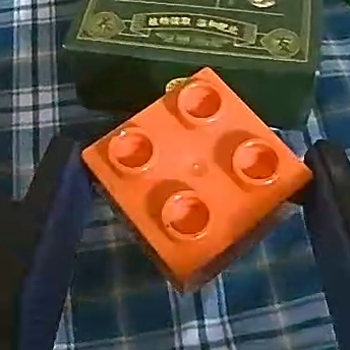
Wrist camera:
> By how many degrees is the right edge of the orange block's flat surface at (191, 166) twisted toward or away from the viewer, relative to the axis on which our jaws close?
toward the viewer by 3°
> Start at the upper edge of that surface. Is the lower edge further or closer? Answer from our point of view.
closer
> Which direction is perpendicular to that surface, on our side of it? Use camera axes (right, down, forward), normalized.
(-0.07, -0.39, -0.92)
